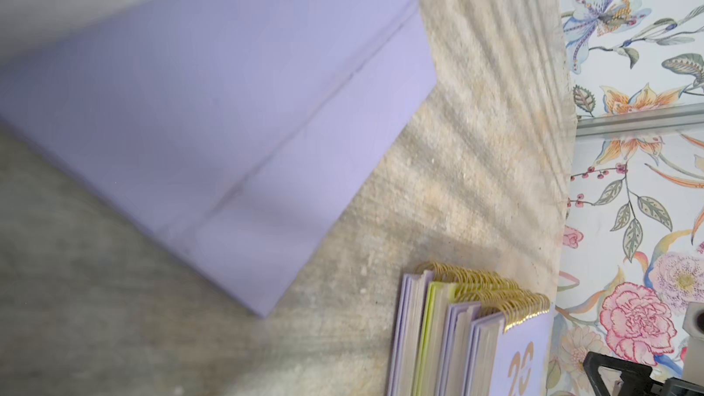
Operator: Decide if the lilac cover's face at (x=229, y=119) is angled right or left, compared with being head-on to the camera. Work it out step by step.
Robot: Normal (right, down, forward): [0.69, 0.00, -0.72]
Result: right
